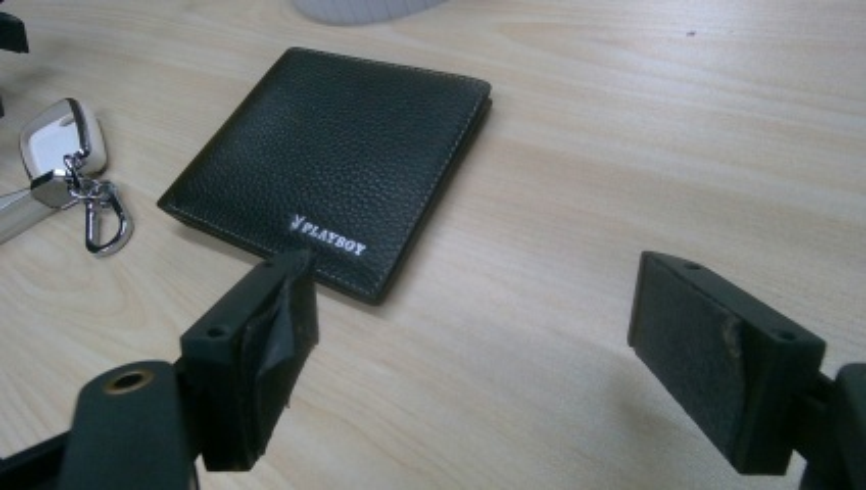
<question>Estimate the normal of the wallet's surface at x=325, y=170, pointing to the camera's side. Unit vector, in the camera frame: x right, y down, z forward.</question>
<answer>x=-0.23, y=-0.47, z=-0.85</answer>
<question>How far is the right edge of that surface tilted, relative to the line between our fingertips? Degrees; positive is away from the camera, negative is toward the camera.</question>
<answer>-14</answer>
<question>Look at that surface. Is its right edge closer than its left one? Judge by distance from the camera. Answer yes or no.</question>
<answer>Yes.</answer>
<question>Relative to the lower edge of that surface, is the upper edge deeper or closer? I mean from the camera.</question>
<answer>Deeper.</answer>
